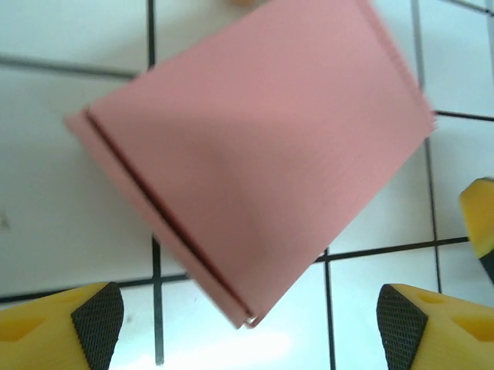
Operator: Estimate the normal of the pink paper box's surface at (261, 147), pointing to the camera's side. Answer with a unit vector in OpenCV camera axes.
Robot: x=0.39, y=-0.07, z=-0.92
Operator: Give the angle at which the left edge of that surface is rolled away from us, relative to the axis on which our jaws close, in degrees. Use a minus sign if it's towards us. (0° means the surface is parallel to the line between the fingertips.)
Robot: -23
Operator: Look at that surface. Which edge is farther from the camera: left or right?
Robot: The right edge.
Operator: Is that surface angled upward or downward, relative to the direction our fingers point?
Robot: Upward.
